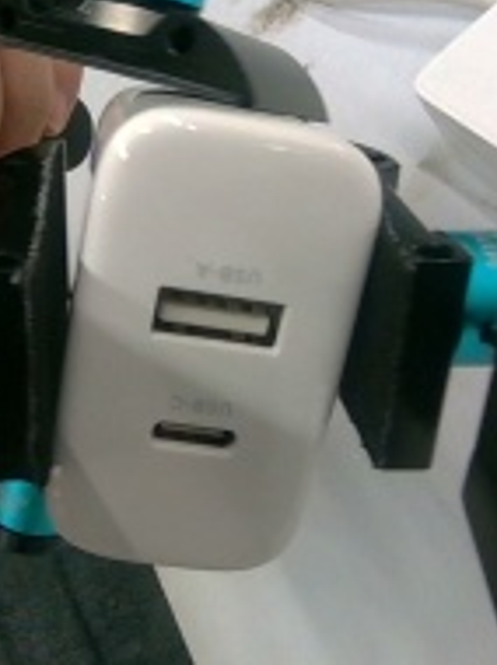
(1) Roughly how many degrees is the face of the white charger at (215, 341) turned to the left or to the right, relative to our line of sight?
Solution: 7 degrees right.
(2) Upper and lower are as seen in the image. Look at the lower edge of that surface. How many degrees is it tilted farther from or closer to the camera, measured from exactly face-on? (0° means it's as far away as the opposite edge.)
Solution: 20 degrees farther.
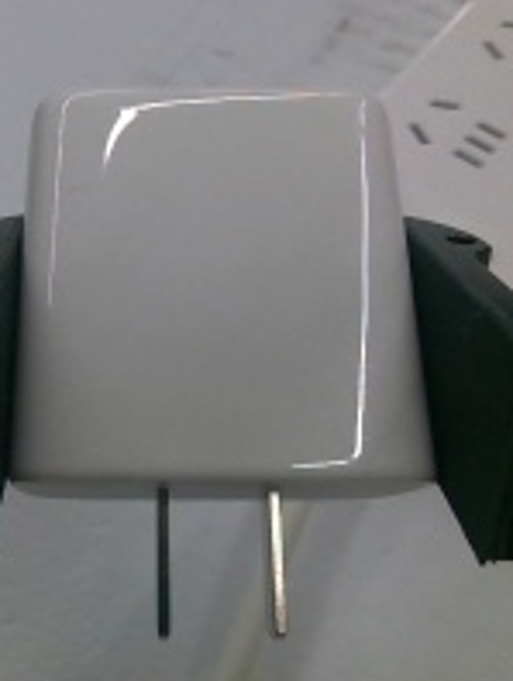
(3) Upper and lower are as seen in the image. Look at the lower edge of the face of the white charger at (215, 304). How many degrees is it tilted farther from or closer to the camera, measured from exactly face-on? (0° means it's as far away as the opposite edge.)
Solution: 12 degrees closer.
